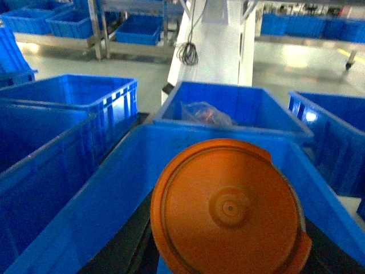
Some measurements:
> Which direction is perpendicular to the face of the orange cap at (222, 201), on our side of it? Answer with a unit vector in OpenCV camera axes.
[-0.06, -0.24, -0.97]
